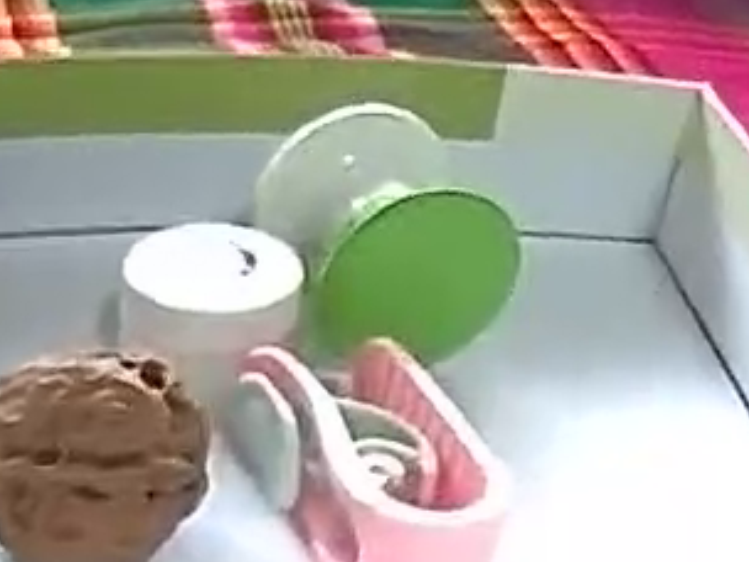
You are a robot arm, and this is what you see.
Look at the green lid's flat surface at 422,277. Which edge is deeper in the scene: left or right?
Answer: right
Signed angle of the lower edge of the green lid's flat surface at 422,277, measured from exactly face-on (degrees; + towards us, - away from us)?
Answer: -33
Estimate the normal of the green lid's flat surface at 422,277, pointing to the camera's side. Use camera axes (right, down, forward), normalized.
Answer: (0.37, 0.50, -0.78)
